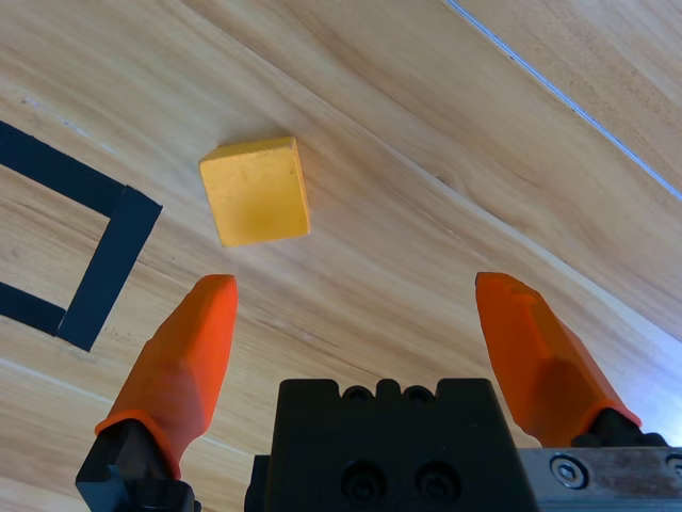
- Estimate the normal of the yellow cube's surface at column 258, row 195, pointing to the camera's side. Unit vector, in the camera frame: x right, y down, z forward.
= x=0.08, y=0.40, z=-0.91
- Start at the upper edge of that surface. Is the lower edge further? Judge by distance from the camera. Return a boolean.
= True
